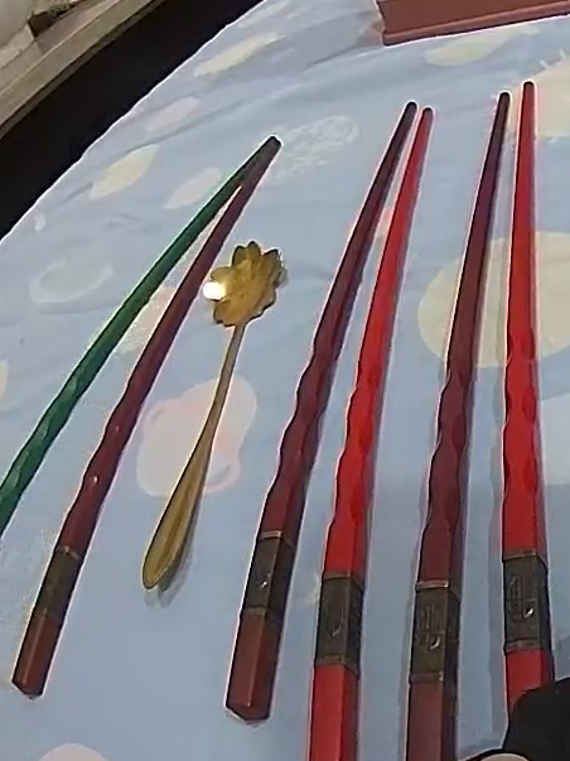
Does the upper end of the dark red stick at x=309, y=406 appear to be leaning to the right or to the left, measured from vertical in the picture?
Right.

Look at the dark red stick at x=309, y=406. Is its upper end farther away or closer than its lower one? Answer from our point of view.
Farther away.

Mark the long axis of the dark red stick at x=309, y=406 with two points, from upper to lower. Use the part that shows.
x=412, y=103 and x=245, y=720

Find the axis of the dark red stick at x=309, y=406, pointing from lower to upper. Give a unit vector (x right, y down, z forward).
[0.23, -0.71, 0.66]

